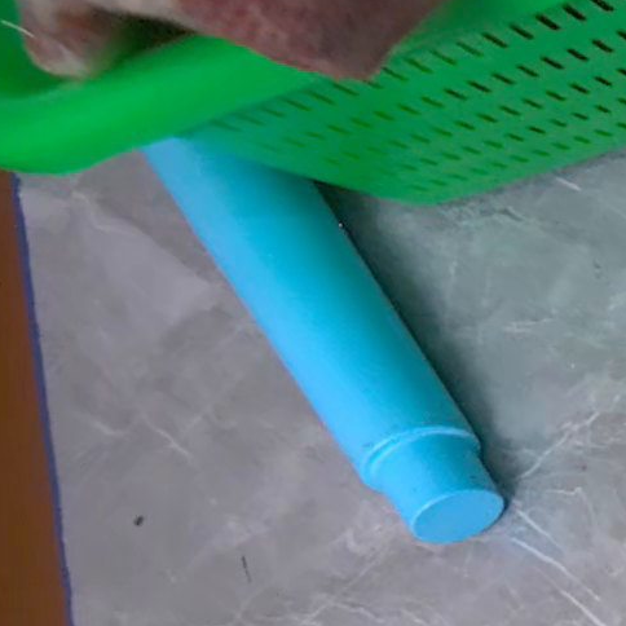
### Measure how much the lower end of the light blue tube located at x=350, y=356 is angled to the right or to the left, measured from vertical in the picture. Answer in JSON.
{"direction": "right", "degrees": 34}

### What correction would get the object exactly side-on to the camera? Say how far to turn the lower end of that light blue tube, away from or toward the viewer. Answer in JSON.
{"turn": "away", "degrees": 38}

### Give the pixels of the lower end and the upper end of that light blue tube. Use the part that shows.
x=472, y=536 and x=201, y=133

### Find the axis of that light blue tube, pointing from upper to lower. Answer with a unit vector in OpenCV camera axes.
x=0.33, y=0.70, z=-0.63

